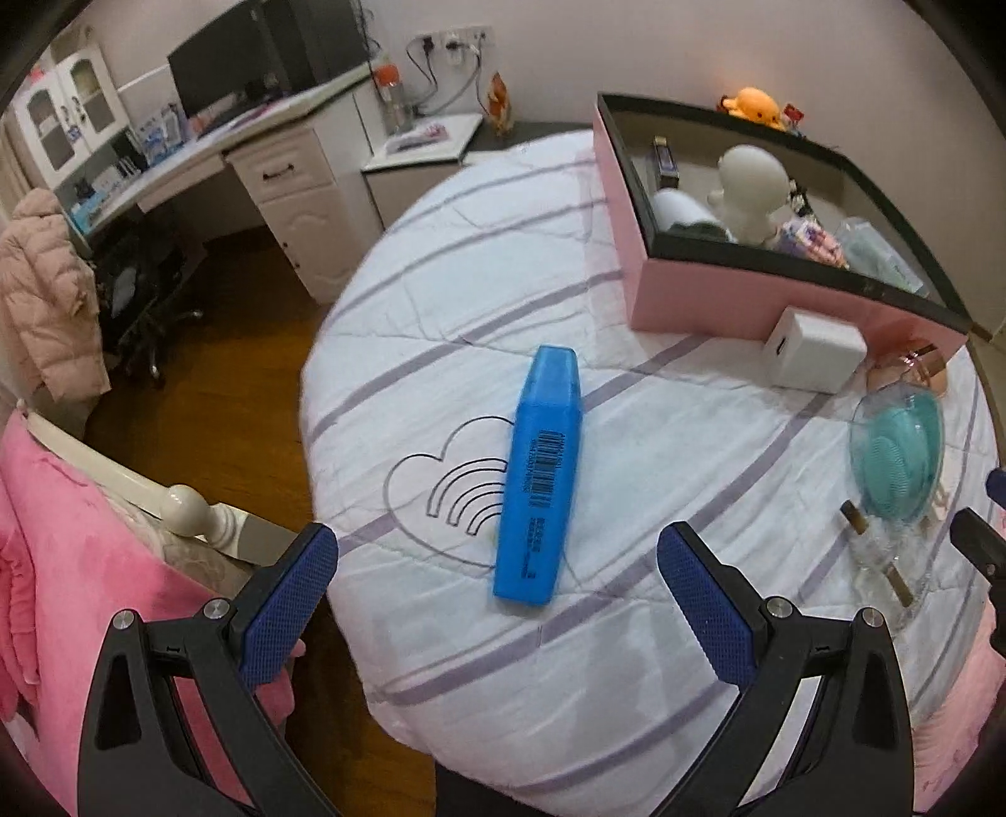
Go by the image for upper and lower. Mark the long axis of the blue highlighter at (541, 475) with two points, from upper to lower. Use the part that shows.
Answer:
(559, 347) and (519, 602)
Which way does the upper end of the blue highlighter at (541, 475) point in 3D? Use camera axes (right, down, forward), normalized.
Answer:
x=0.17, y=-0.90, z=0.40
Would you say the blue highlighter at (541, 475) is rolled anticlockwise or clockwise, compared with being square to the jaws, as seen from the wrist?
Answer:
clockwise
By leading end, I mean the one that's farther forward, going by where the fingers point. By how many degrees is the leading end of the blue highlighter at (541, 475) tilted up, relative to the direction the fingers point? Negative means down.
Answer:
52
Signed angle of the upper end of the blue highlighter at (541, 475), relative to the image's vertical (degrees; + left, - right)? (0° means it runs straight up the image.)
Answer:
-9
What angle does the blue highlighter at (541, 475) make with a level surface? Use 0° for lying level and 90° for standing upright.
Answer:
4°
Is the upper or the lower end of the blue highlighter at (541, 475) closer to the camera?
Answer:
lower
